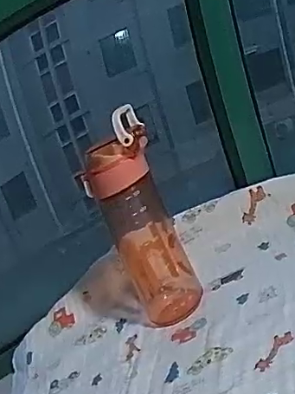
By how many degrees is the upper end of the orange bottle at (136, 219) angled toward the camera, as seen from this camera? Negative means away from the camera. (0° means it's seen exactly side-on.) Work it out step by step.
Ends: upper (102, 115); lower (180, 321)
Axis, lower to upper (right, down, forward): (-0.38, -0.89, -0.25)
Result: 17
